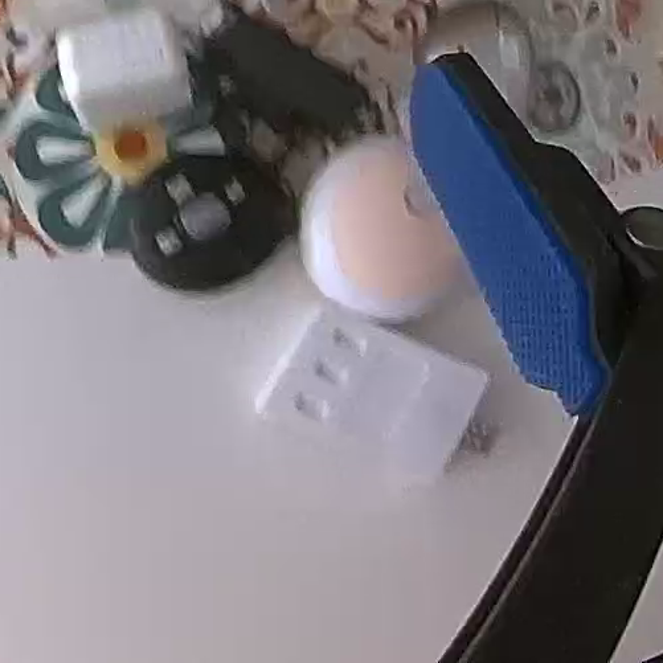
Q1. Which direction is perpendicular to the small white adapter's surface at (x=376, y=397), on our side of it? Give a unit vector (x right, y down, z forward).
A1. (0.21, -0.02, -0.98)

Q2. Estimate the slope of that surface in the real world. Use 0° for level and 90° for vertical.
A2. 1 degree

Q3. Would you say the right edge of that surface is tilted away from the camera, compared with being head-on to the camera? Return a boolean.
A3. True

